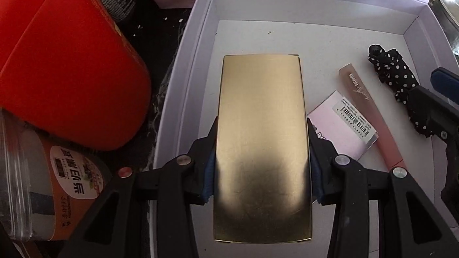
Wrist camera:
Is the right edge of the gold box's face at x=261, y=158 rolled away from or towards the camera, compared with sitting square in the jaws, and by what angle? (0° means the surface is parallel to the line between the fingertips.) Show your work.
Normal (right, down, forward): (-0.14, -0.25, -0.96)
Line between the fingertips: (0.99, 0.02, -0.14)
Result: Towards by 1°.
